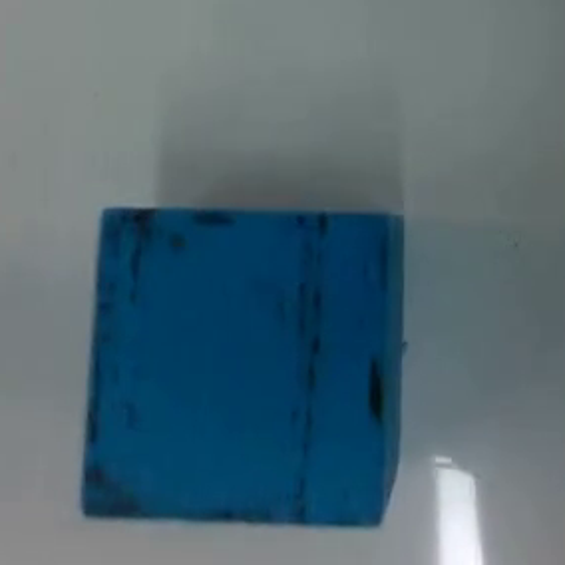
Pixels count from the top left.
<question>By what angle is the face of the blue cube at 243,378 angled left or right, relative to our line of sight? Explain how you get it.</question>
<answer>Normal (right, down, forward): (-0.14, 0.01, -0.99)
Result: Left by 10 deg</answer>
